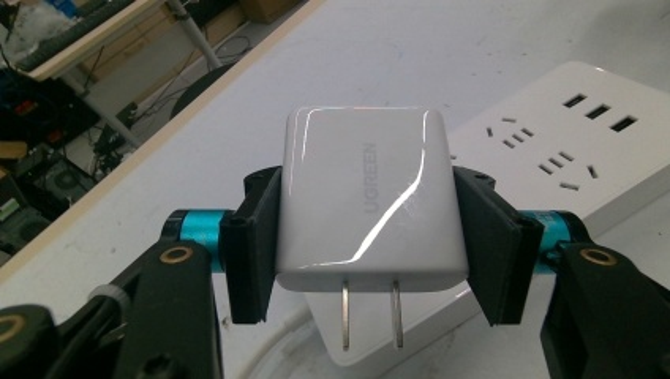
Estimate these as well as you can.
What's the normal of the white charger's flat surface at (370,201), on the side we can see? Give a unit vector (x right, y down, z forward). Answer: (-0.01, -0.44, -0.90)
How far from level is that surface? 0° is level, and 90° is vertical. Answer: 24°.
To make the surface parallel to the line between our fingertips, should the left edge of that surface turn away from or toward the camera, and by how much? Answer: 0°.
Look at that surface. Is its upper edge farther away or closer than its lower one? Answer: Farther away.
